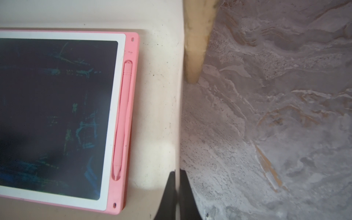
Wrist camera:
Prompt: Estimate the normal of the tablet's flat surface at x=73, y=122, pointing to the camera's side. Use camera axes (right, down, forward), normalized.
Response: (-0.07, -0.08, -0.99)

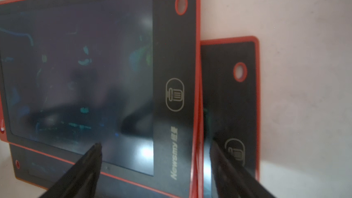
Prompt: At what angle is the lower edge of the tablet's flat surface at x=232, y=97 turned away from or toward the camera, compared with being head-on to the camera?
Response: 15° away

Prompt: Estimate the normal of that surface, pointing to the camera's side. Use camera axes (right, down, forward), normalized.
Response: (-0.14, 0.28, -0.95)

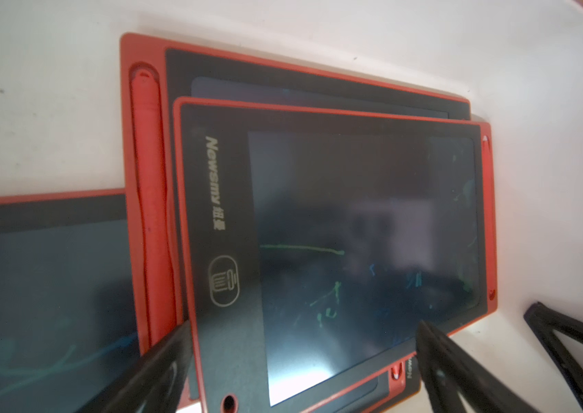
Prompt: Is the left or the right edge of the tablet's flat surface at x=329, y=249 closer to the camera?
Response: Left

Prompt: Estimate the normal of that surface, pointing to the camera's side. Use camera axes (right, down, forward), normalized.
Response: (0.39, 0.02, -0.92)

